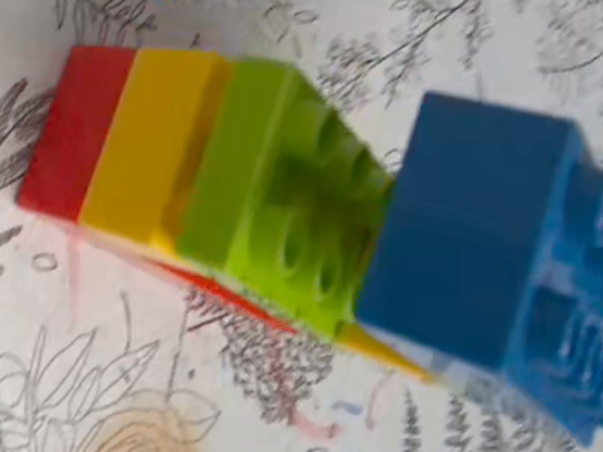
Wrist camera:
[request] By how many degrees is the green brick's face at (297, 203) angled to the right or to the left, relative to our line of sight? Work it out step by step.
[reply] Normal (right, down, forward): (0.72, 0.15, -0.68)
Result: To the right by 46°
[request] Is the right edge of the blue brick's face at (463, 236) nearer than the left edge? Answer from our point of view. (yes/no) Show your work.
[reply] Normal (right, down, forward): (-0.30, -0.30, -0.90)
Result: Yes
